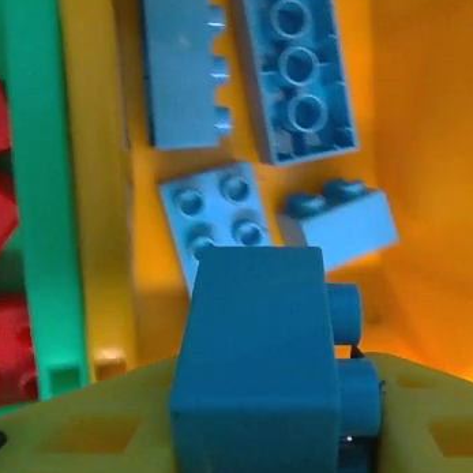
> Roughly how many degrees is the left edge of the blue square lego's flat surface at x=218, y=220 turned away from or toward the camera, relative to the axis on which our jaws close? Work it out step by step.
Normal (right, down, forward): [0.22, 0.17, -0.96]
Line between the fingertips: [0.99, 0.01, -0.10]
Result: 18° toward.
